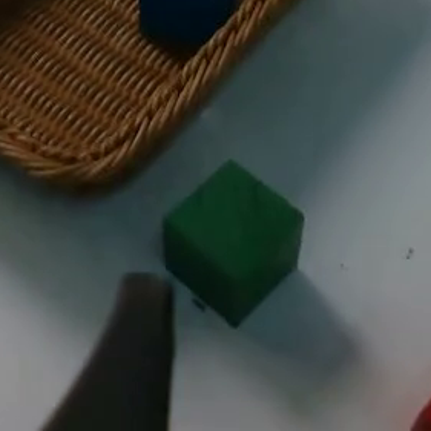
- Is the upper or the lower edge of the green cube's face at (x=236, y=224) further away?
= upper
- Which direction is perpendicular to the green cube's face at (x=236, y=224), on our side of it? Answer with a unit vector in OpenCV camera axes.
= (0.03, -0.50, -0.86)
